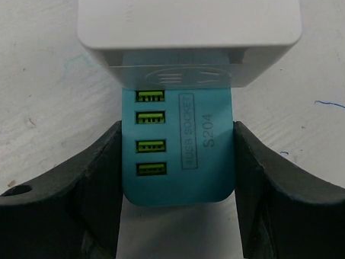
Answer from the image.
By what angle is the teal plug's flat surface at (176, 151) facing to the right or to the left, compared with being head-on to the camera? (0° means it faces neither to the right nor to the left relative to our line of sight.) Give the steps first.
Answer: Normal (right, down, forward): x=0.00, y=-0.04, z=-1.00
Result: 1 degree to the right.
